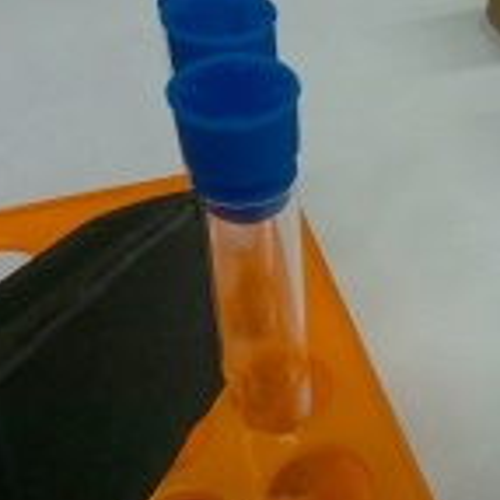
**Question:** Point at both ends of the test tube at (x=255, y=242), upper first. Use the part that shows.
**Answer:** (x=228, y=54) and (x=283, y=432)

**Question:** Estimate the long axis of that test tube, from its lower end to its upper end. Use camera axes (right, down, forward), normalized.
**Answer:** (-0.11, -0.68, -0.73)

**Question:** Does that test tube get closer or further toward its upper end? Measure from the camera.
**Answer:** closer

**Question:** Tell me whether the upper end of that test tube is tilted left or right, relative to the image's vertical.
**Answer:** left

